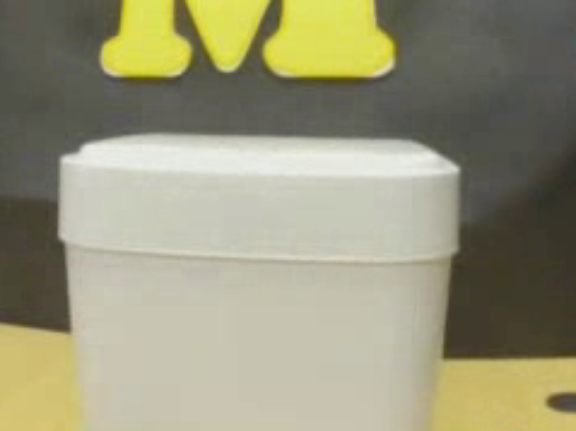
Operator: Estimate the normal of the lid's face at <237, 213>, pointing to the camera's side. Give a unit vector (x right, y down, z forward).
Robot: [-0.08, 0.19, -0.98]
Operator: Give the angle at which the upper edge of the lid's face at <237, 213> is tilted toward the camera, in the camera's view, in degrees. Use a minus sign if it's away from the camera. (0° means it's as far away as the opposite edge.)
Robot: 11
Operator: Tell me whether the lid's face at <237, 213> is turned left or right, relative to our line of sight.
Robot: left
